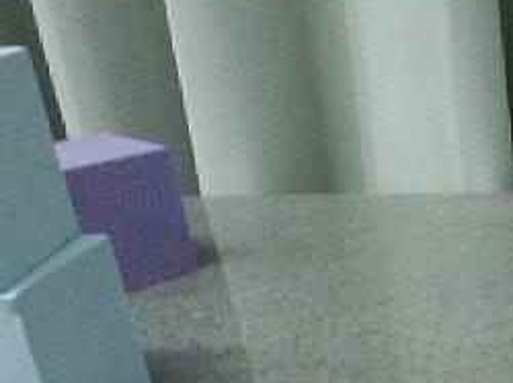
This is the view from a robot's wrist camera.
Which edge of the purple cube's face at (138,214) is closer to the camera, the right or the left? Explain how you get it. Normal (right, down, forward): (0.54, 0.07, -0.84)
Result: left
